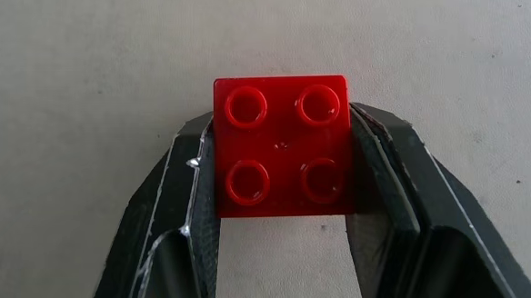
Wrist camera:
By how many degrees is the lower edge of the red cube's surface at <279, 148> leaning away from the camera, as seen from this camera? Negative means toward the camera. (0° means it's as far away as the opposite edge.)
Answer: 0
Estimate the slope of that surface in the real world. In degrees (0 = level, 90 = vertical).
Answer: 6°.
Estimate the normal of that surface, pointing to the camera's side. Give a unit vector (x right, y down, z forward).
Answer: [-0.02, 0.01, -1.00]
